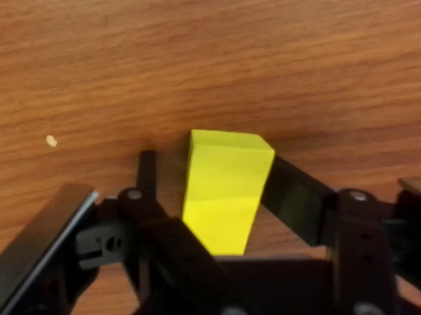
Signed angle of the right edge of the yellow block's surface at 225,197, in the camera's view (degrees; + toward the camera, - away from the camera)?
-8
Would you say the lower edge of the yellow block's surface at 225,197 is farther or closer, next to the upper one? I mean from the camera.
Farther
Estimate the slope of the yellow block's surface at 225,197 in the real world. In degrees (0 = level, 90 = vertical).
8 deg
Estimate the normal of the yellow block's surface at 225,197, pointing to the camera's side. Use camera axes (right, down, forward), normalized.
x=0.09, y=0.40, z=-0.91
